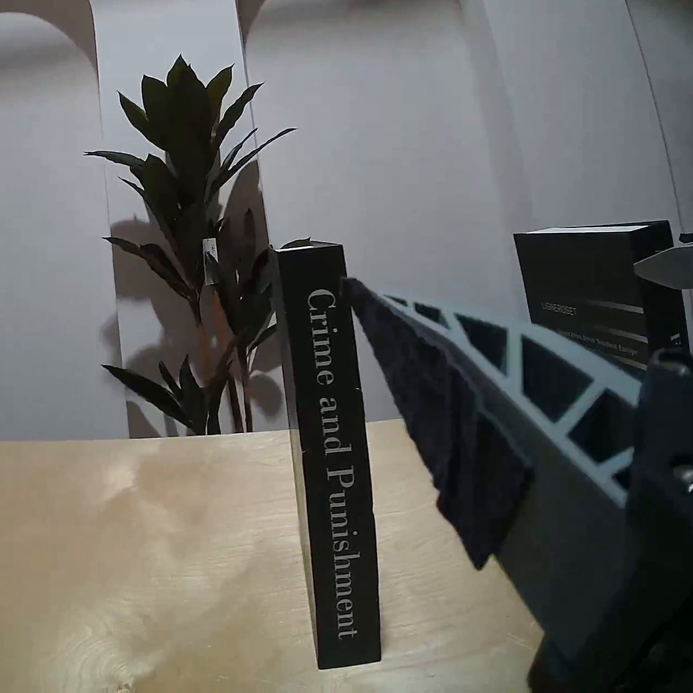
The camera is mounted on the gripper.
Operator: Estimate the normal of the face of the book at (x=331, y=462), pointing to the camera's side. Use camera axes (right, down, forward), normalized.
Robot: [0.20, 0.18, -0.96]
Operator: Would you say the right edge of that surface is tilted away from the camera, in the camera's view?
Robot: yes
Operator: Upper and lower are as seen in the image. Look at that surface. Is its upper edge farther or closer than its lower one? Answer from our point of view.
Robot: closer
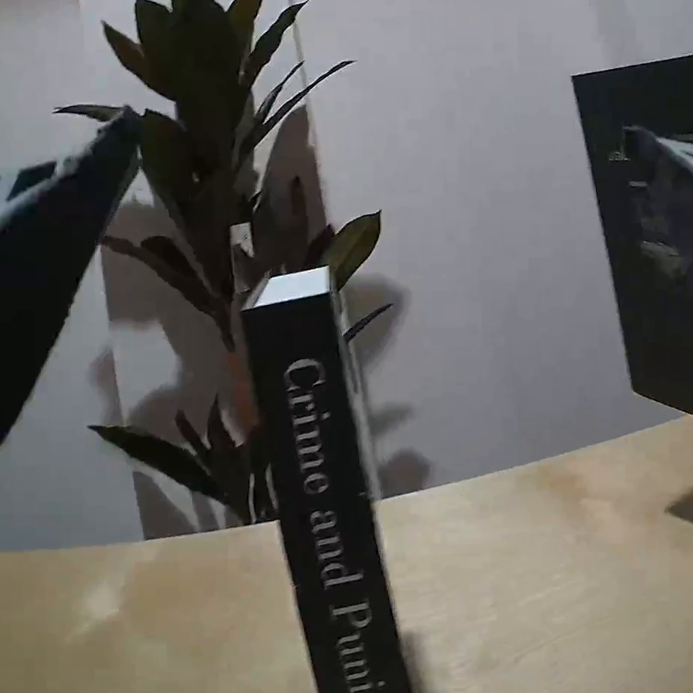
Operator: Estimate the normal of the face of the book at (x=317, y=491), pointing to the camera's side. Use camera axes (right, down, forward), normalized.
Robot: [0.06, 0.17, -0.98]
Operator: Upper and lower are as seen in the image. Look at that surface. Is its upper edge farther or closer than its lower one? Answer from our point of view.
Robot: closer
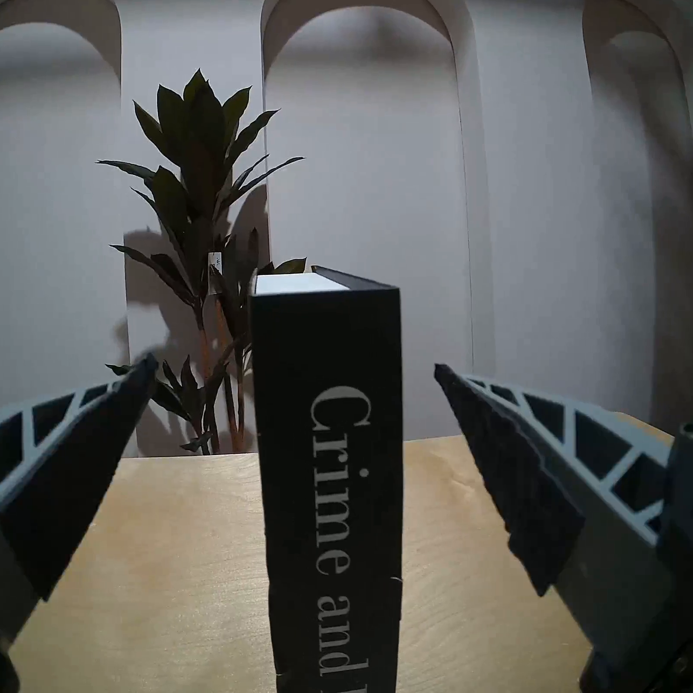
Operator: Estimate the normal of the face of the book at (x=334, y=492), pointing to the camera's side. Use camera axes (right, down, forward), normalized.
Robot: [0.23, 0.20, -0.95]
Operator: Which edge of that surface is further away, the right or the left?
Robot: right
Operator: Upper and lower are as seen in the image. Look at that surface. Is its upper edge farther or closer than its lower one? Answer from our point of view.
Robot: closer
